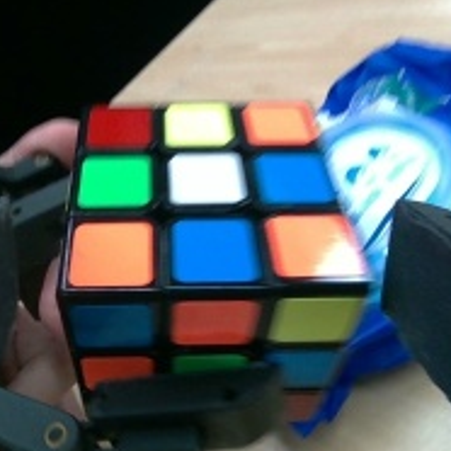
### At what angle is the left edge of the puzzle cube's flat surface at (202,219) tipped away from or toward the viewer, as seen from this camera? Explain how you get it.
Normal (right, down, forward): [0.07, -0.66, -0.75]
Result: 3 degrees toward

